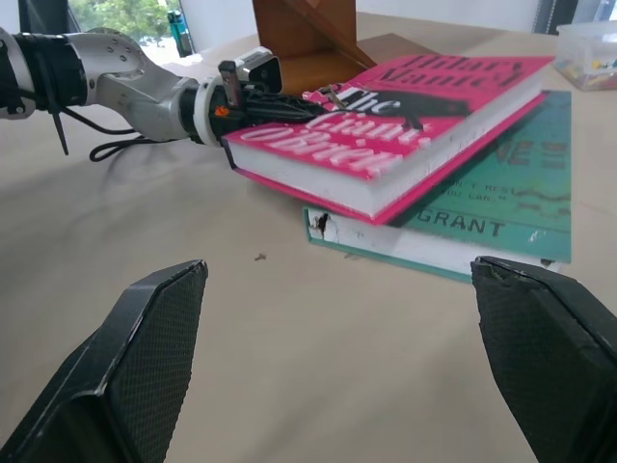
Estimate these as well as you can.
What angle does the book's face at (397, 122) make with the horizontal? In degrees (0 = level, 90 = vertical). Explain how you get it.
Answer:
Normal (right, down, forward): [-0.19, -0.80, -0.57]
Up: [-0.12, -0.75, -0.65]
Result: 7°
